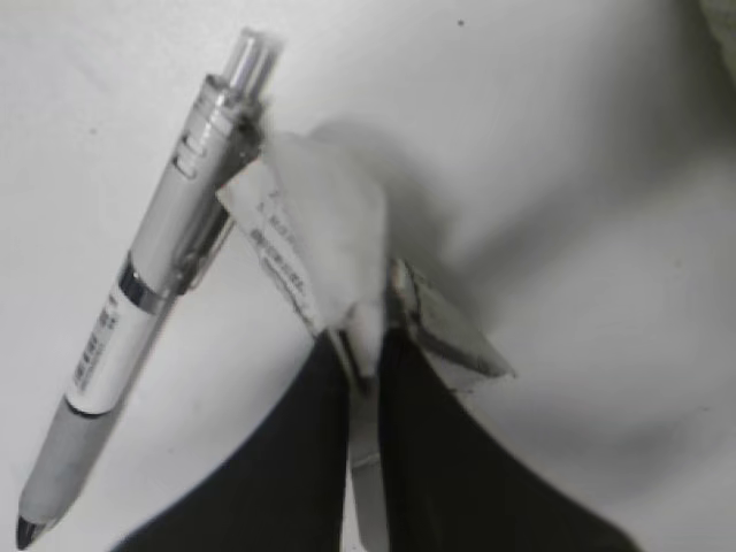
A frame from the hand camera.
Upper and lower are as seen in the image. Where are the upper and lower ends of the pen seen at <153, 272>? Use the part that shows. <264, 35> and <24, 550>
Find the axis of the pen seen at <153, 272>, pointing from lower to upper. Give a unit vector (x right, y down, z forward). x=0.49, y=-0.81, z=-0.33
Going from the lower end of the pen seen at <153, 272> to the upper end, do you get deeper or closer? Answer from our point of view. closer
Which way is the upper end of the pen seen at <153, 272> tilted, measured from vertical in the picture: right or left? right
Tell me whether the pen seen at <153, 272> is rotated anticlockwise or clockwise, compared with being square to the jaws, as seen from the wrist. clockwise
